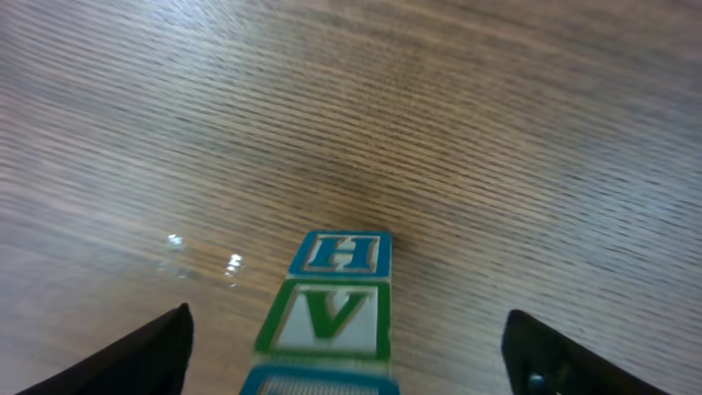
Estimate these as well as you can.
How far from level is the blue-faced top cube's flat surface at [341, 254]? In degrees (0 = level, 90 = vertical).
90 degrees.

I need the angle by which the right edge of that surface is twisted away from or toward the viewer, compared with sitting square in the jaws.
3 degrees toward.

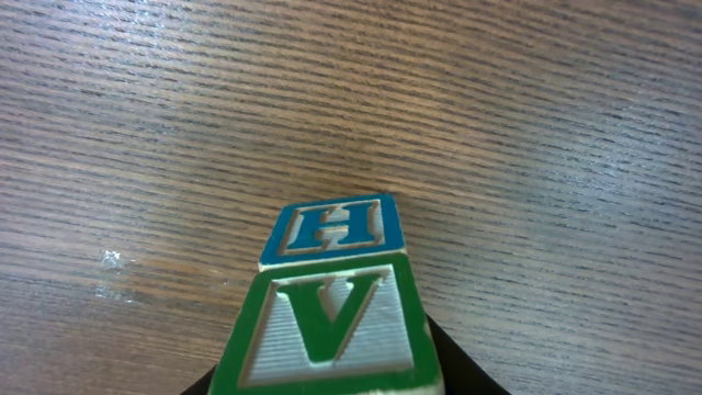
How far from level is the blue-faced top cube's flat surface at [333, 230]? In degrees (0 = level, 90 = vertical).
87 degrees.

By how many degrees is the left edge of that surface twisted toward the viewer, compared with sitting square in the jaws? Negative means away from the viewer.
-7

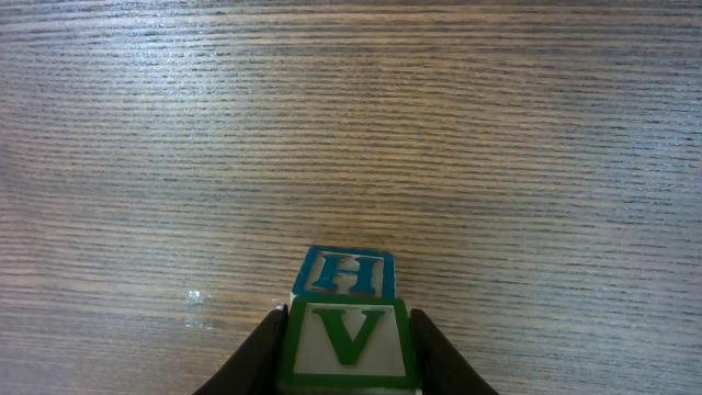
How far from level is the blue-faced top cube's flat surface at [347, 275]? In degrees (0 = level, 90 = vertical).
89 degrees.

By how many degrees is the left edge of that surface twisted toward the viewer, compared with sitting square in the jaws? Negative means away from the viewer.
4

